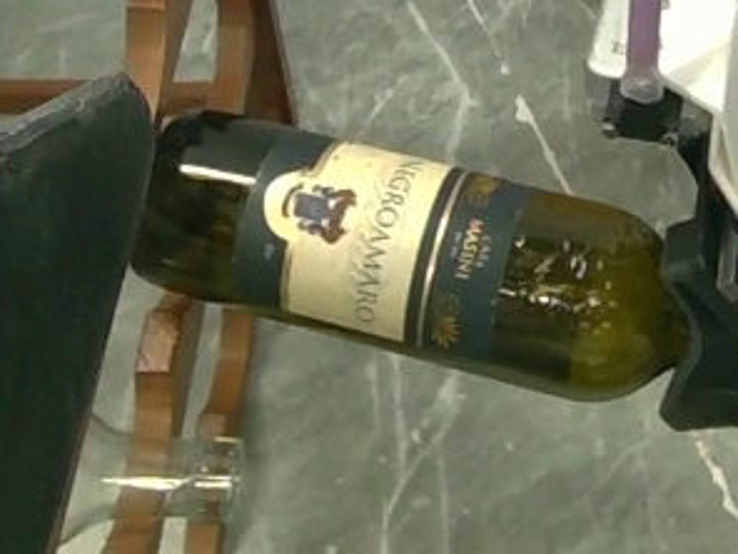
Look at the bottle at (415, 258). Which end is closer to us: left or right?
Right.
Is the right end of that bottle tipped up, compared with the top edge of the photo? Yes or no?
No.
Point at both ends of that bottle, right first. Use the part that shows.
(688, 333) and (141, 181)
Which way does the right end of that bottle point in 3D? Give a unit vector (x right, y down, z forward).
[0.94, 0.27, -0.19]
